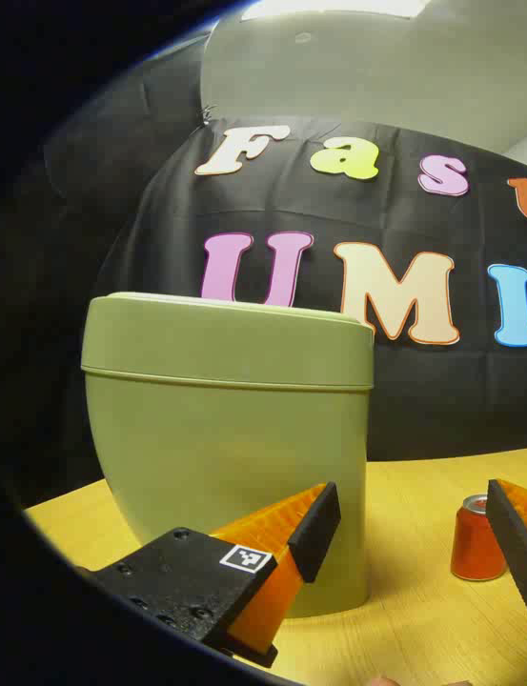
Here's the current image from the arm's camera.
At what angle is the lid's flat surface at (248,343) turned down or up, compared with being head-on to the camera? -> Up by 1°.
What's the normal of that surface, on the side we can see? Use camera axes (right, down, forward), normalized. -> (0.03, -0.02, -1.00)
